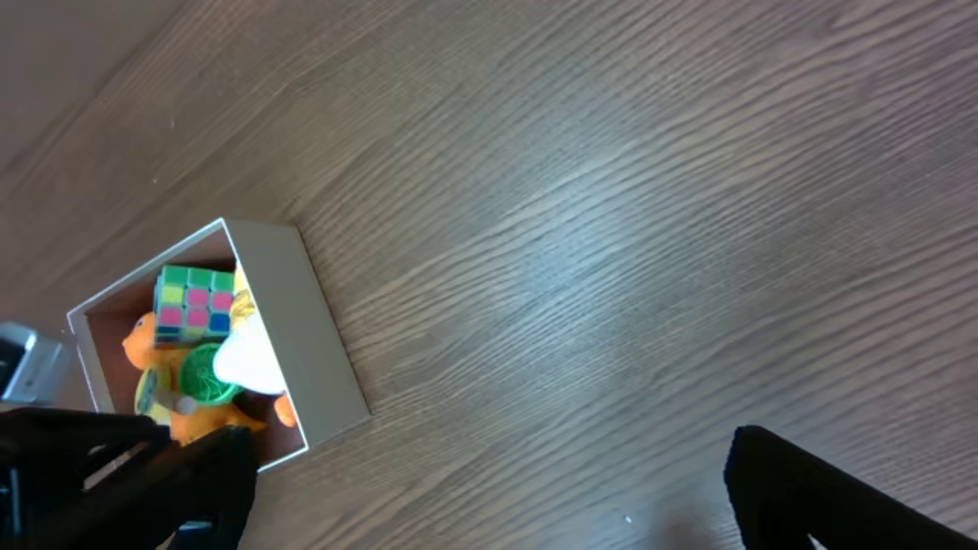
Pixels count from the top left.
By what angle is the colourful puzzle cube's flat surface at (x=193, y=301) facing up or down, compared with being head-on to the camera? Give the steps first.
Normal (right, down, forward): [0.51, -0.37, -0.78]
Result: up by 19°
